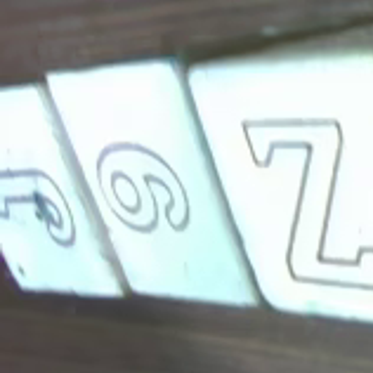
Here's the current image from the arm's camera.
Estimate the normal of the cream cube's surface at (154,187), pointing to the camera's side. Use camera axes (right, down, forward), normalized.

(-0.83, 0.35, -0.44)

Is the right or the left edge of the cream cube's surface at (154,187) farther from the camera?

The left edge.

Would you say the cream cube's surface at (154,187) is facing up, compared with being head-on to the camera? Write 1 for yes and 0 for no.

0

